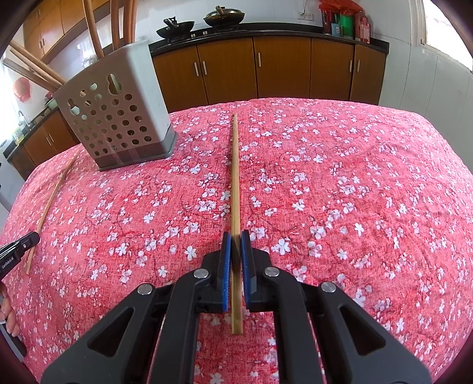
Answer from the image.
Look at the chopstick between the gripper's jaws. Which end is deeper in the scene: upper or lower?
upper
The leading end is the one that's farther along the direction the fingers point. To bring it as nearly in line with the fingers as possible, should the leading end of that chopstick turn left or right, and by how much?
0 degrees
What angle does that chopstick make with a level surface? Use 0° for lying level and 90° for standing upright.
2 degrees
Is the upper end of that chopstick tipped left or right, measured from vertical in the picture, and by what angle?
0 degrees
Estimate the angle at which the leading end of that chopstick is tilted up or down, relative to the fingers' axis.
up by 36 degrees
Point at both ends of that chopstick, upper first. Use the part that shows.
(235,113) and (236,334)
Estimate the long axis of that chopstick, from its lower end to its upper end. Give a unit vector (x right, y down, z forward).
x=-0.01, y=-0.77, z=0.64
